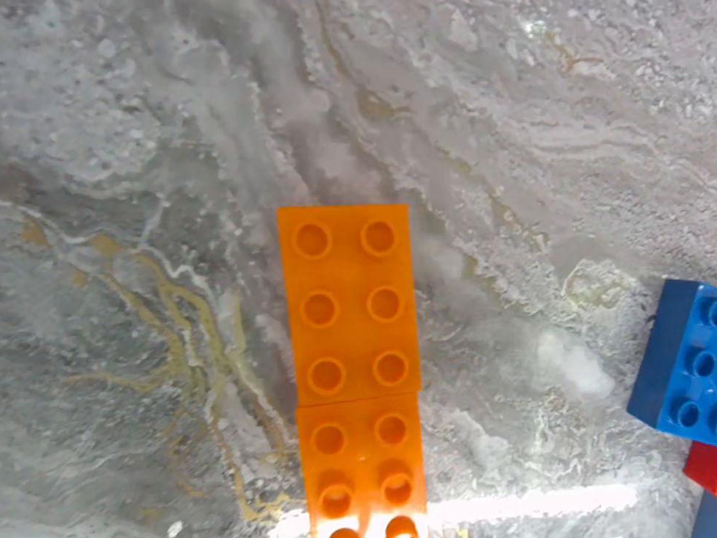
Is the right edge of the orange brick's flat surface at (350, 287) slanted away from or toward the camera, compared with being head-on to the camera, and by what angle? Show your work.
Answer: Normal (right, down, forward): [0.01, 0.00, -1.00]
Result: 0°
